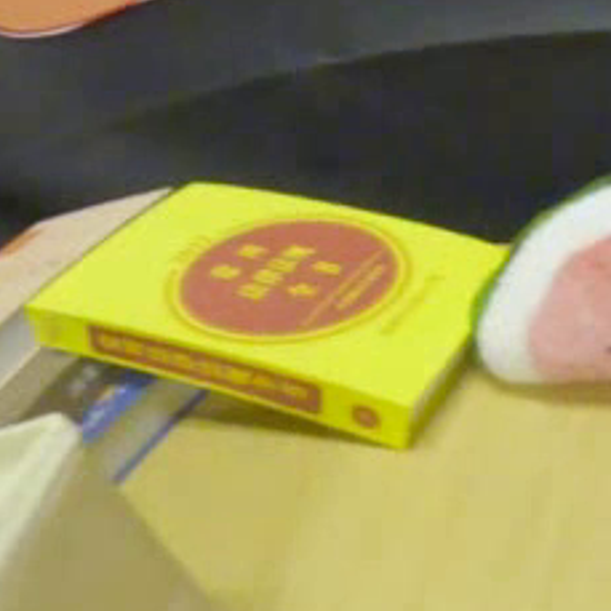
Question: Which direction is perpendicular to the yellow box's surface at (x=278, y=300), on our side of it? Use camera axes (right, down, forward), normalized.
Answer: x=0.00, y=-0.76, z=-0.64

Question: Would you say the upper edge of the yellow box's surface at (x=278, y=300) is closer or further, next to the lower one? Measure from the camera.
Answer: Further.

